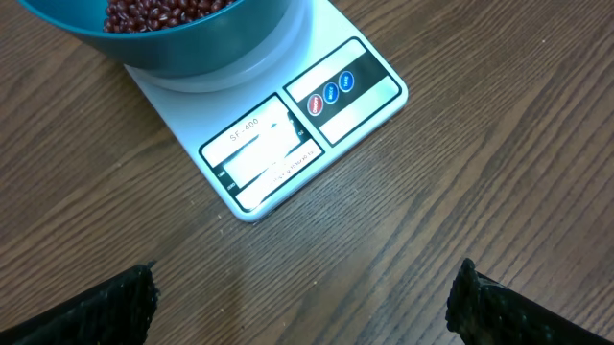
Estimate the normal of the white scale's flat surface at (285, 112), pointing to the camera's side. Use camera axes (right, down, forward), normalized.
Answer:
(0.02, -0.18, -0.98)
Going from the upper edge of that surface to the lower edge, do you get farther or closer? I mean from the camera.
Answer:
Closer
